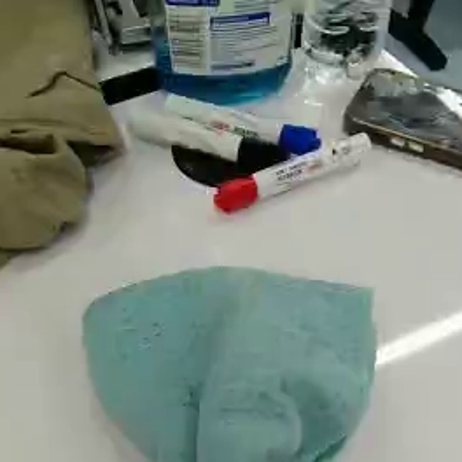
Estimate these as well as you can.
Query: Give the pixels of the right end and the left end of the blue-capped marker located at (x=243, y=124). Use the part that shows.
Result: (x=319, y=144) and (x=165, y=103)
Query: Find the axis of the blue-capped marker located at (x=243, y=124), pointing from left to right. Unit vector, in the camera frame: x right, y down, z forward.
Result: (0.93, 0.26, -0.26)
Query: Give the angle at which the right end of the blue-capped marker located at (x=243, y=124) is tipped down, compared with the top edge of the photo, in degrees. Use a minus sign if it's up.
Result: 15
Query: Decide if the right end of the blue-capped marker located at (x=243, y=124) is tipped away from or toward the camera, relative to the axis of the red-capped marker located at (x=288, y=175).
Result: toward
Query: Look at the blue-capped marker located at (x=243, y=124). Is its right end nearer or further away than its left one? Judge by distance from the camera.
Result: nearer
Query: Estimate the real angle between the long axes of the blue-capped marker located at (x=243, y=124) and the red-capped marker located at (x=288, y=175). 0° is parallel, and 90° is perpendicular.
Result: 49°
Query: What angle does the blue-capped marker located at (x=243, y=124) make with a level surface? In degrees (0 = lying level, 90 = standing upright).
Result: 1°
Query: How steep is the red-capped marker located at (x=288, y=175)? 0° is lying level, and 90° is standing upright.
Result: 2°
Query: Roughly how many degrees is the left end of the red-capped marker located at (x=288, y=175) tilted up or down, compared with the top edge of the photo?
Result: 21° down
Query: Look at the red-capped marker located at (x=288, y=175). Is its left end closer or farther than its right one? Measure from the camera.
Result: closer
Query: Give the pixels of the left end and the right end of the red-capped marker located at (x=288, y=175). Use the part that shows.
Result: (x=214, y=203) and (x=370, y=144)
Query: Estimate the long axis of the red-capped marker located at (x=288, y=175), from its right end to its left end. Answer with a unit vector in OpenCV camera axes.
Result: (-0.89, 0.31, -0.32)
